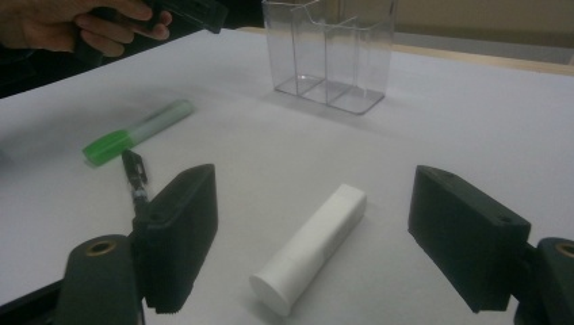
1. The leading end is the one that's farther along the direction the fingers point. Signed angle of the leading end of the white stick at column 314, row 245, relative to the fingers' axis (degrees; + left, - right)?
-41
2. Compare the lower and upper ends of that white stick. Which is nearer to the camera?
lower
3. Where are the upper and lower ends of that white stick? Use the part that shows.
column 361, row 191 and column 263, row 303
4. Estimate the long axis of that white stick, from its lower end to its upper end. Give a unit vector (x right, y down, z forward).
x=0.63, y=-0.48, z=0.61
